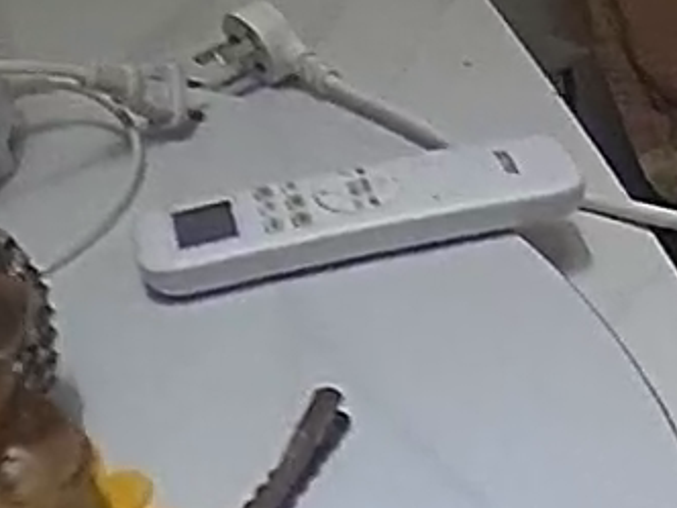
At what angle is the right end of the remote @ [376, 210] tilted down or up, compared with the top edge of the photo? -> 11 degrees up
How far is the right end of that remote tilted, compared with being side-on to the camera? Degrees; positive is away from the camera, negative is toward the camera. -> 6
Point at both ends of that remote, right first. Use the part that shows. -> [617, 167] and [136, 265]
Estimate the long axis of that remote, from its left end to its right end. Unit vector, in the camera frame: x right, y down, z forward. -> (0.97, -0.23, 0.07)
